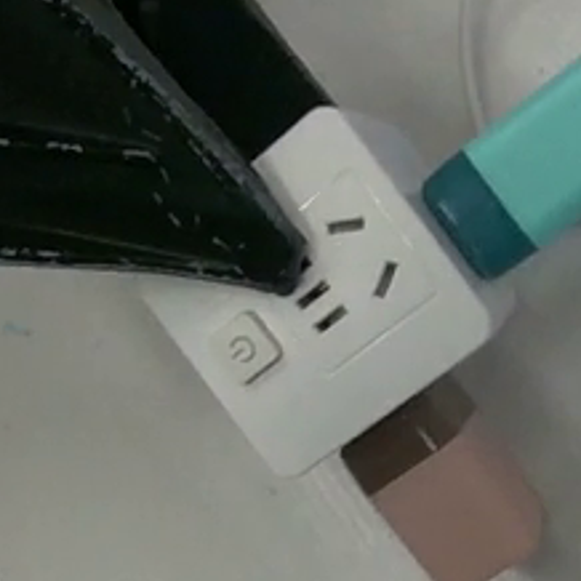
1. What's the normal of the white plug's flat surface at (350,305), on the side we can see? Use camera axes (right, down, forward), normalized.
x=-0.22, y=0.08, z=-0.97
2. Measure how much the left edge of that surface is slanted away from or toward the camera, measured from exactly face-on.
Away from the camera by 10 degrees
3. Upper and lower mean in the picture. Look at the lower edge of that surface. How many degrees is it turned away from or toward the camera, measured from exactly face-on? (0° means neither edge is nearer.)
Away from the camera by 5 degrees
